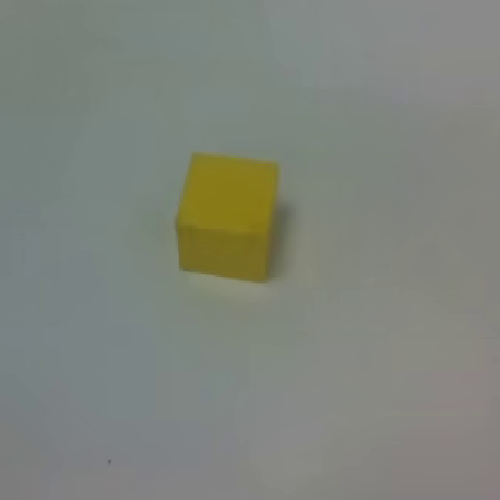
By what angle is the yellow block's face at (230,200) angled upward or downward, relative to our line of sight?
Upward by 34°
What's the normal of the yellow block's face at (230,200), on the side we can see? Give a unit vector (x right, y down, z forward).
[0.03, -0.51, -0.86]
